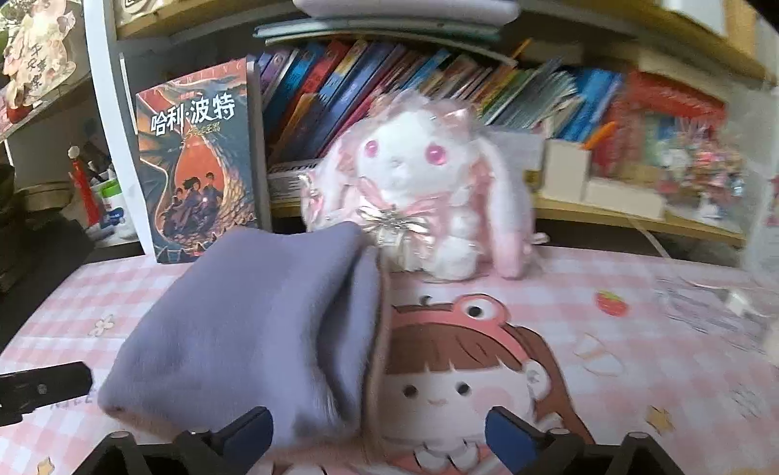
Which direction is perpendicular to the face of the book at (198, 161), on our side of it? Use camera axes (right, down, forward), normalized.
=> x=-0.18, y=0.25, z=-0.95
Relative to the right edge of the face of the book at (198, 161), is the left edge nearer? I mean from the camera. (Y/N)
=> N
